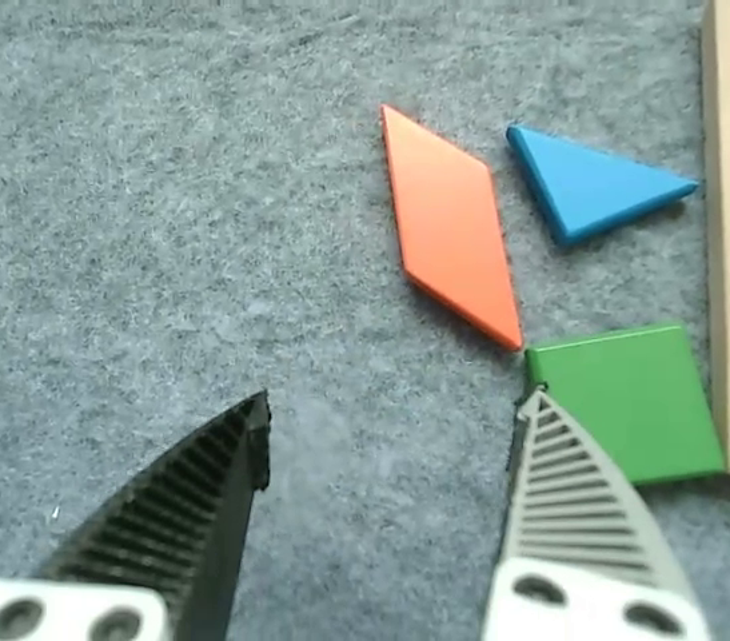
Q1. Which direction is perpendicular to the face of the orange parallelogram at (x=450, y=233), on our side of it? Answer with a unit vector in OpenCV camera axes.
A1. (-0.07, -0.20, -0.98)

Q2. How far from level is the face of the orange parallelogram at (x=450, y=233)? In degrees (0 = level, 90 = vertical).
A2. 1°

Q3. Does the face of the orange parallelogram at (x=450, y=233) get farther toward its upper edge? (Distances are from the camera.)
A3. yes

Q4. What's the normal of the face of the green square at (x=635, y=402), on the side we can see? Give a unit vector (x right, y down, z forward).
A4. (-0.08, -0.21, -0.97)

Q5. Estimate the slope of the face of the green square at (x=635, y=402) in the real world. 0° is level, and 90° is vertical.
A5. 0°

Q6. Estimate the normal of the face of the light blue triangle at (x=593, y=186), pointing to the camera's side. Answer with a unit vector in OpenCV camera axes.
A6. (-0.08, -0.19, -0.98)

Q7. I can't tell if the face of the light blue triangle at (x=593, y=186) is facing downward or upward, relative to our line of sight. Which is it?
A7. upward

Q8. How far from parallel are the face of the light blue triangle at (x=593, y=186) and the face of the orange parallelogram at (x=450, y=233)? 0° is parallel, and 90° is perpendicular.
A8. 1°

